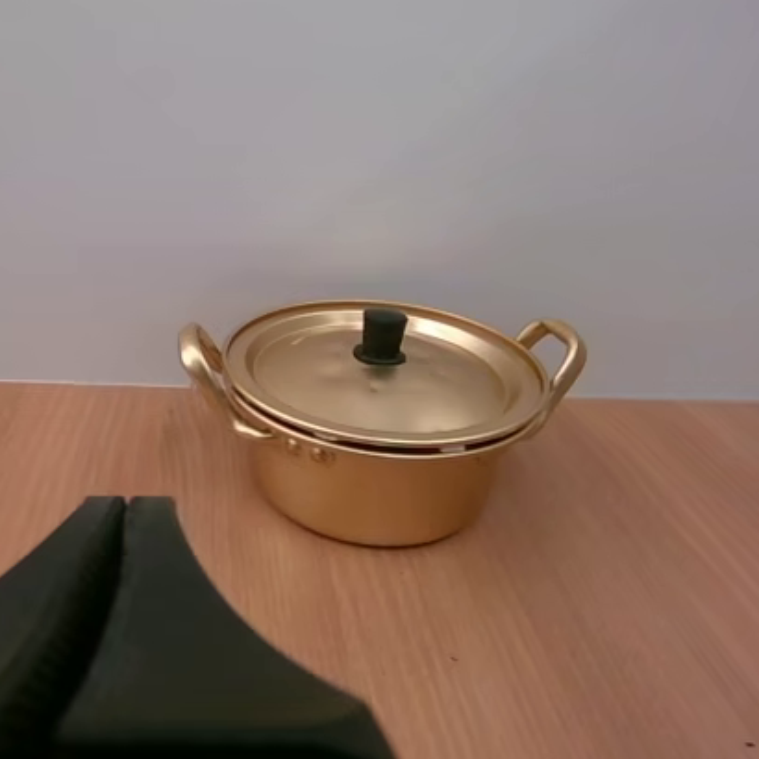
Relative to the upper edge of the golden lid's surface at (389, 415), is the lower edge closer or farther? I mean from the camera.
Closer.
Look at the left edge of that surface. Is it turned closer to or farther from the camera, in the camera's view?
Closer.
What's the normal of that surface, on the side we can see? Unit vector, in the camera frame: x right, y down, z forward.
x=0.11, y=-0.89, z=-0.44
